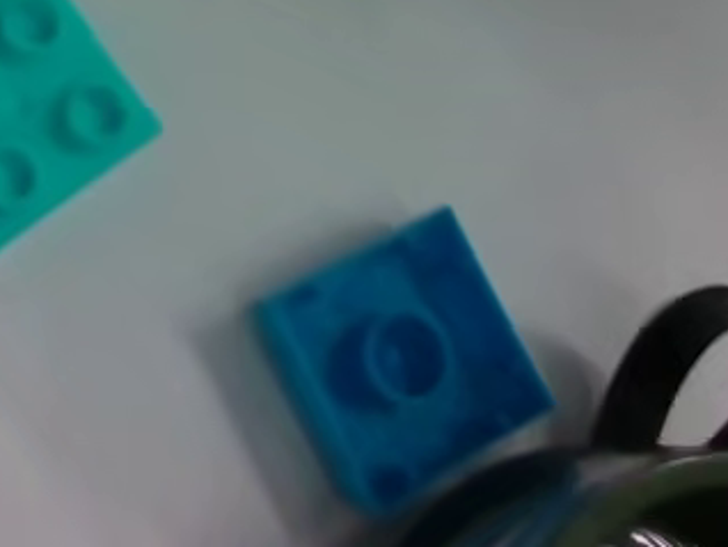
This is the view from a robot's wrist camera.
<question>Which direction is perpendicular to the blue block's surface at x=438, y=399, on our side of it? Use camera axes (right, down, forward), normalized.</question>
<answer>(0.34, -0.11, -0.93)</answer>
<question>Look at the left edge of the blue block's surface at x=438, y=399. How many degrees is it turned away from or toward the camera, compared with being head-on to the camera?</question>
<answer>23 deg toward the camera</answer>
